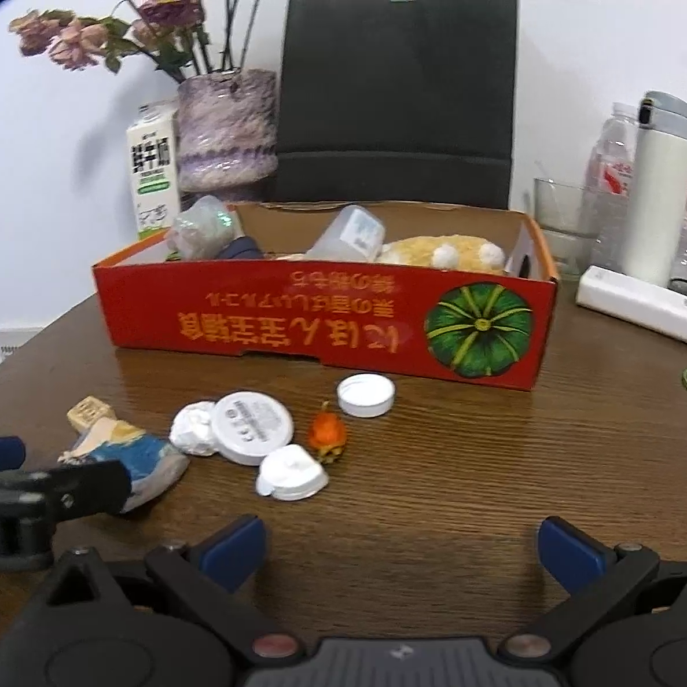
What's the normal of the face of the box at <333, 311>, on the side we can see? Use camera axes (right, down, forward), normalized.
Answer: x=-0.29, y=0.50, z=-0.81
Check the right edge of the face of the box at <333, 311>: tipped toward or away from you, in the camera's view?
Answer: Toward
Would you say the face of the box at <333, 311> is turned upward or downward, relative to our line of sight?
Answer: Down
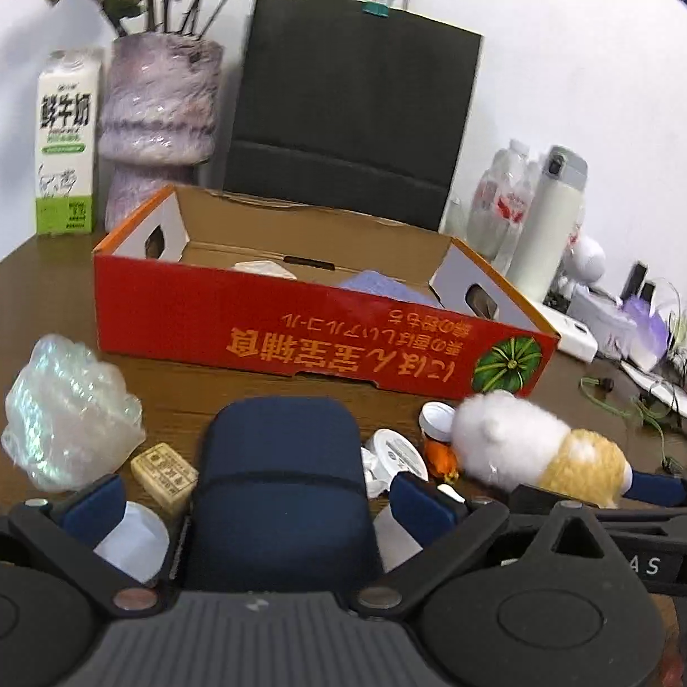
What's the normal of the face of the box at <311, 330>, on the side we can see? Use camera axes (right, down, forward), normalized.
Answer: x=0.13, y=0.58, z=-0.80
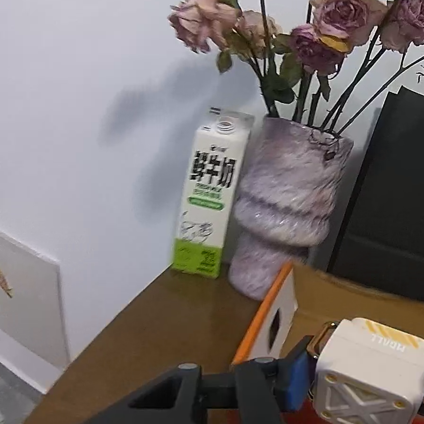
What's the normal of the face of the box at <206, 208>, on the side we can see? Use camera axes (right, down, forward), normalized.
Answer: x=-0.16, y=0.26, z=-0.95
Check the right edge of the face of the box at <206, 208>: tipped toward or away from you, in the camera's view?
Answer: Toward
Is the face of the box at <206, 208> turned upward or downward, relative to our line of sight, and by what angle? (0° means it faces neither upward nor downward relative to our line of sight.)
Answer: Down by 15°
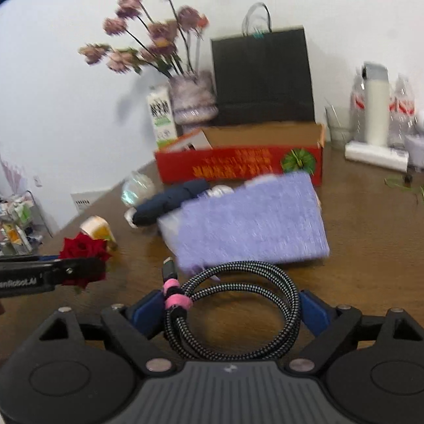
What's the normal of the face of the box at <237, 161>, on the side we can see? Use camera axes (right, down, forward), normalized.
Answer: x=-0.40, y=0.55, z=-0.74
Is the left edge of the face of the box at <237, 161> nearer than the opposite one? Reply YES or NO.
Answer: NO
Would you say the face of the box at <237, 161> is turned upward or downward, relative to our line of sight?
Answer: Down
